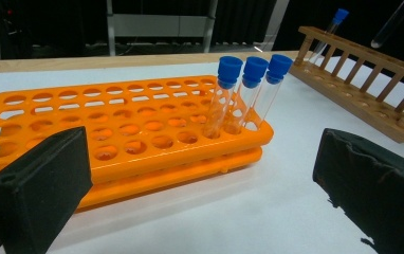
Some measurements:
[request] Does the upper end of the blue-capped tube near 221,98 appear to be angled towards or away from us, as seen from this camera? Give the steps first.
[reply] Ends: upper 234,57; lower 209,138
Axis, lower to upper (right, down, forward): [0.18, -0.70, -0.69]
Result: Towards us.
